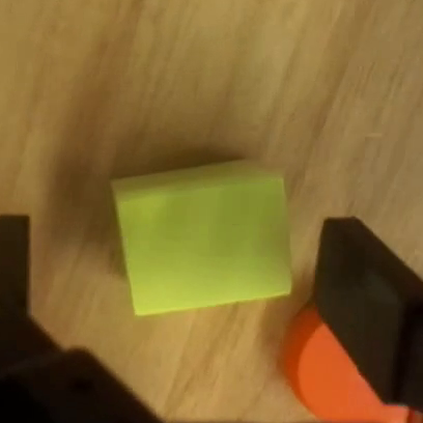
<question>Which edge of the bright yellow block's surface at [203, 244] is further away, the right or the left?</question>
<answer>right</answer>
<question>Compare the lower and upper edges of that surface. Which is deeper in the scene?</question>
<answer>lower</answer>
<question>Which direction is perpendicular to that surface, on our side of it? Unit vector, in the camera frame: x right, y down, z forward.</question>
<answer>x=0.18, y=0.34, z=-0.92</answer>
